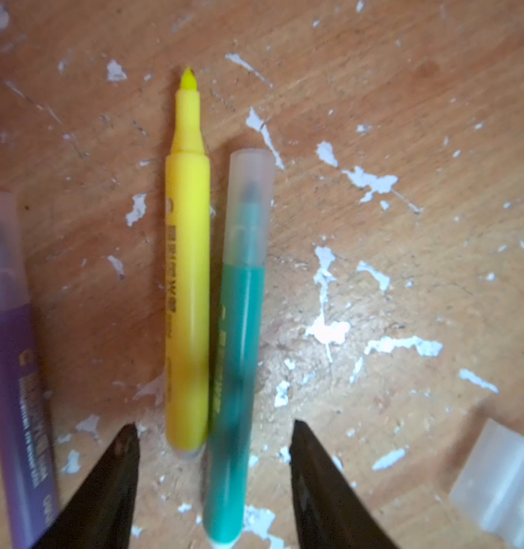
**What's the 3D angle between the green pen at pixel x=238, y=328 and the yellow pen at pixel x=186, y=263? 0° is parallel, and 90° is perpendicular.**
4°

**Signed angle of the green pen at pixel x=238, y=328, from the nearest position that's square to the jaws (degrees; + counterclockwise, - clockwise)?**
-5

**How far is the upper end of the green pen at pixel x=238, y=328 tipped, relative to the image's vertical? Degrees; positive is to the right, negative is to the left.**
5

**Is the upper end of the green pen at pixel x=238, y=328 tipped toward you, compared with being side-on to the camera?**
yes

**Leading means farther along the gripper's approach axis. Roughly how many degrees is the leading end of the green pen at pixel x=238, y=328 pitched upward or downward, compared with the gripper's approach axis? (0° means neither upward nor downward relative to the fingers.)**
68° up

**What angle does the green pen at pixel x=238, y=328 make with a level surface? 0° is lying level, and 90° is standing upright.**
0°

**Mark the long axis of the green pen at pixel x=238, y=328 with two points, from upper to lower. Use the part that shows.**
x=253, y=149 and x=220, y=548

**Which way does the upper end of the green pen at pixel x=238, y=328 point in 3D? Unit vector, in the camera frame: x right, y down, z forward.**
x=0.10, y=-0.99, z=-0.10

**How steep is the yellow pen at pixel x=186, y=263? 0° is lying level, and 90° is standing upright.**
1°

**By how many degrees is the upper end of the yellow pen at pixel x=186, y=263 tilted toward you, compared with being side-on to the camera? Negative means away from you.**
6

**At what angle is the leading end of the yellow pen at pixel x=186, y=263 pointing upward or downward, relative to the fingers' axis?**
68° up

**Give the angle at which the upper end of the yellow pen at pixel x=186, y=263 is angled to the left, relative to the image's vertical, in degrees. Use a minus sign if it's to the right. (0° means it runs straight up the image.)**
0

